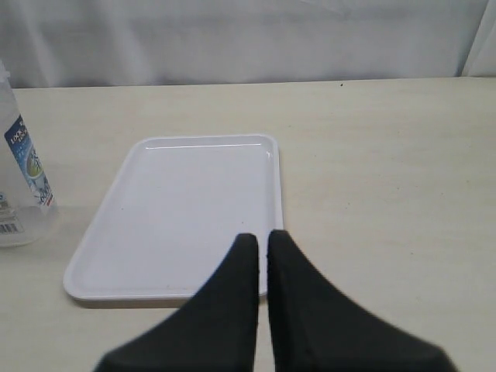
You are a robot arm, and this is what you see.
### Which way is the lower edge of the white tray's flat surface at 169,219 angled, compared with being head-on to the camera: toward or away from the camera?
Toward

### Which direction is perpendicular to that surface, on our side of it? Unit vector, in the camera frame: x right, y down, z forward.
(-0.03, -0.78, -0.62)

